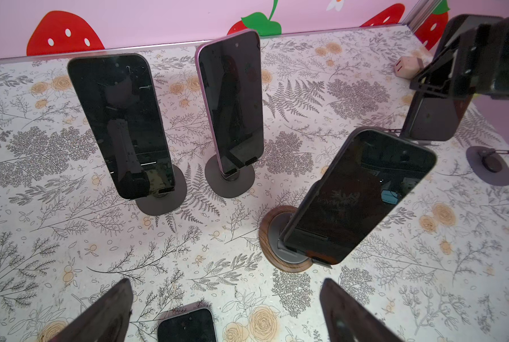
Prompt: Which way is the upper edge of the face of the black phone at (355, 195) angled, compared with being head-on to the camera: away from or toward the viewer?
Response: Toward.

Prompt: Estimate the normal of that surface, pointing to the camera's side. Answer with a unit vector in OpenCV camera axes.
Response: [-0.07, 0.48, -0.88]

